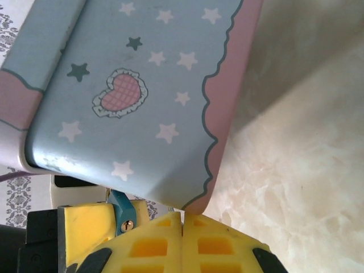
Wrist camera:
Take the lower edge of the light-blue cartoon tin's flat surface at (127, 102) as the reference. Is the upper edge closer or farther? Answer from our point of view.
farther

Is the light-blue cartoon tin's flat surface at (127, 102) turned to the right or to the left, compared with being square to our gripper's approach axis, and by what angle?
2° right

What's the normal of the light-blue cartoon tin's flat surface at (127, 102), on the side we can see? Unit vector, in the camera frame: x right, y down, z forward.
(0.03, -0.14, -0.99)

